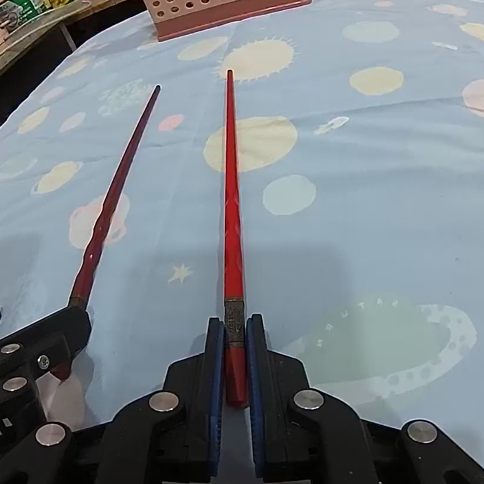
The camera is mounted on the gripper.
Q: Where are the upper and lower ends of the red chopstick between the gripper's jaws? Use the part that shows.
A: 229,70 and 236,408
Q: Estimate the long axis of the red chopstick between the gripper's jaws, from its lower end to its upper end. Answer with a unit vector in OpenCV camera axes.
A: x=-0.03, y=-0.75, z=0.66
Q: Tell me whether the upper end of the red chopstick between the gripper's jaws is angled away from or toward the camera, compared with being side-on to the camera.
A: Away
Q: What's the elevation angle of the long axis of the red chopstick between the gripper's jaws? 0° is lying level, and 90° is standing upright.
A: 2 deg
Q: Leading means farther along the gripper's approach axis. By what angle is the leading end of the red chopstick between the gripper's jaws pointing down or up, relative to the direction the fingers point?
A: Up by 34 deg
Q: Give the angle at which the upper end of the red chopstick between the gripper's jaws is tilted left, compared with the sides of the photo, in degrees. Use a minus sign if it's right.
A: 1
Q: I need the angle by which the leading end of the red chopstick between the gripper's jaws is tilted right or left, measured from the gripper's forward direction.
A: Left by 2 deg
